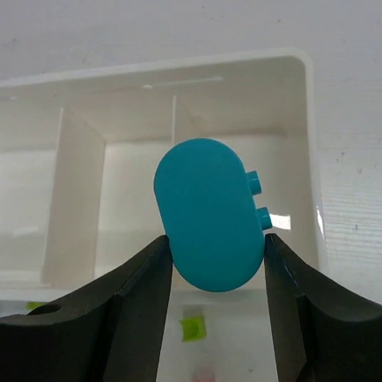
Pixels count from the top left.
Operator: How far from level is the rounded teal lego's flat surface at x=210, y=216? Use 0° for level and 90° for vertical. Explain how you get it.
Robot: Normal (right, down, forward): x=-0.20, y=-0.01, z=-0.98
Up: x=-0.28, y=-0.25, z=-0.93
Result: 15°
